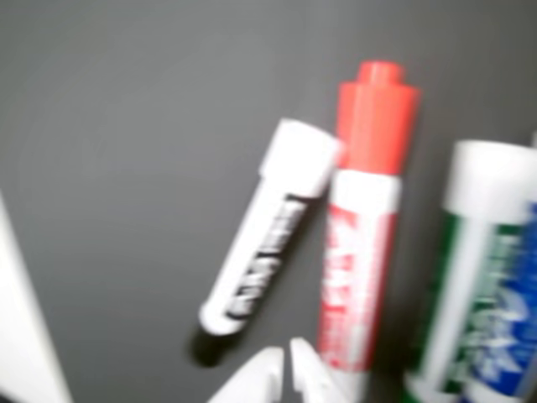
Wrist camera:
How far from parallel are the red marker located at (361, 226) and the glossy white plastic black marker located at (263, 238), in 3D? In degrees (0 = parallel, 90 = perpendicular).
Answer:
22°
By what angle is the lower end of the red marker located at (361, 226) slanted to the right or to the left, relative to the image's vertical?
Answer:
to the left by 8°
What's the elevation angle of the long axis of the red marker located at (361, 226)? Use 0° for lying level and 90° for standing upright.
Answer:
4°
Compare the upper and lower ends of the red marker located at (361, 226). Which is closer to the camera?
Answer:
the upper end
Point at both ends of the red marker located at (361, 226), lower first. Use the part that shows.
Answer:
(338, 397) and (385, 61)
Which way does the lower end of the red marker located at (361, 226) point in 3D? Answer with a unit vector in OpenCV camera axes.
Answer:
[-0.04, 0.96, 0.26]
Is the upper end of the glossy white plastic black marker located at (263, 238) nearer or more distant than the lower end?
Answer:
nearer
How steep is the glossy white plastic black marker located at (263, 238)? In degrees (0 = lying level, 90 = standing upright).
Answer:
2°
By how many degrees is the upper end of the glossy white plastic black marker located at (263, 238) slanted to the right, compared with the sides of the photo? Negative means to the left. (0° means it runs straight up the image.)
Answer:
25
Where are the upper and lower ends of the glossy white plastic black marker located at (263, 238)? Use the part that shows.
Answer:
(315, 127) and (205, 361)
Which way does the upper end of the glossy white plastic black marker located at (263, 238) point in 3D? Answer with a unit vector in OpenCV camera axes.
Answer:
[0.38, -0.84, -0.39]
